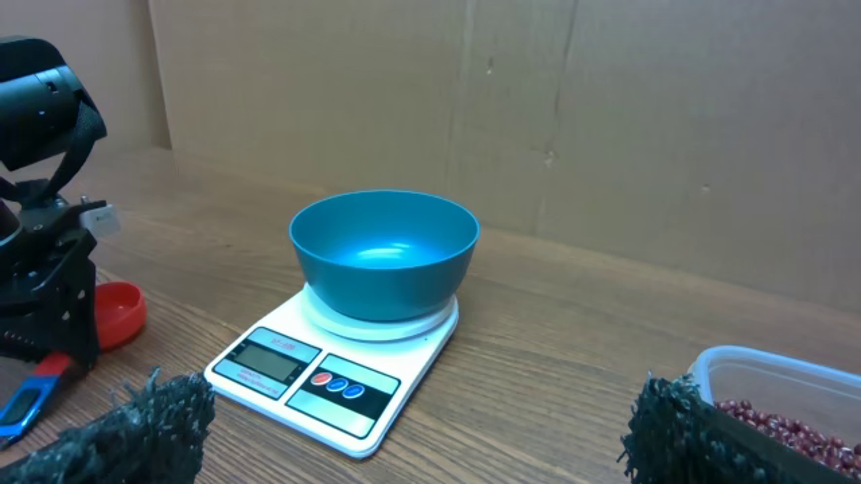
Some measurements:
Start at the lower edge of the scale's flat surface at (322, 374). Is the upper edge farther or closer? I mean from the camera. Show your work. Normal (right, down, forward): (0.01, -0.85, -0.52)
Result: Farther
